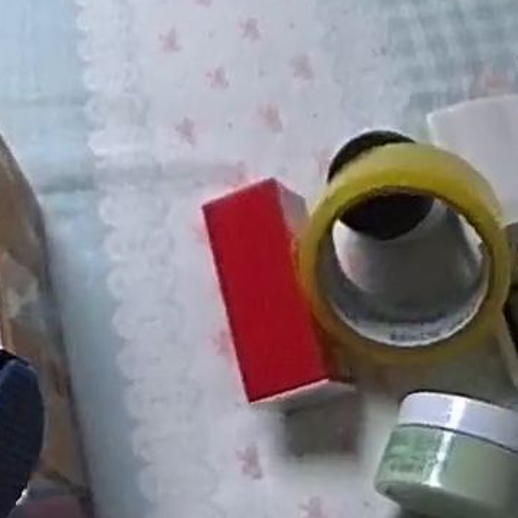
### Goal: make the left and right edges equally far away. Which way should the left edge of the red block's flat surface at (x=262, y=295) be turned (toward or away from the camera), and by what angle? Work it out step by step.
Normal (right, down, forward): x=-0.38, y=-0.23, z=-0.90
Result: turn it toward the camera by 22 degrees

